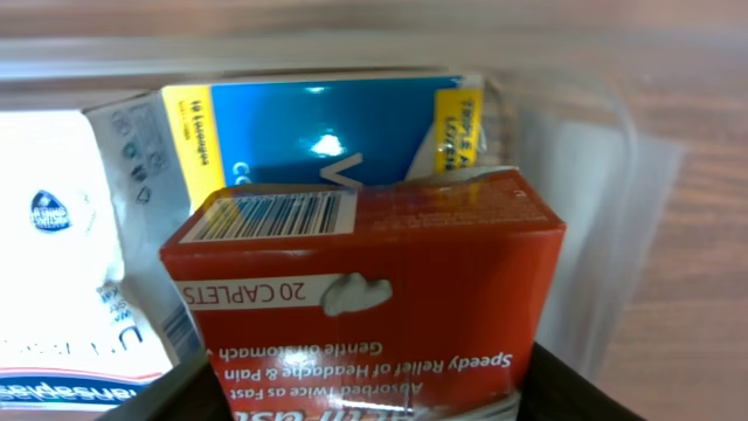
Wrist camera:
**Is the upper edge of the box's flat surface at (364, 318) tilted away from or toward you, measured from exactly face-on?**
Toward me.

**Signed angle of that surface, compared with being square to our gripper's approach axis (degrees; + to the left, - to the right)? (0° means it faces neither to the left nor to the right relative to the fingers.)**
-1

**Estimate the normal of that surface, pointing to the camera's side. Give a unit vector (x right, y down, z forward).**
x=0.03, y=0.38, z=-0.92

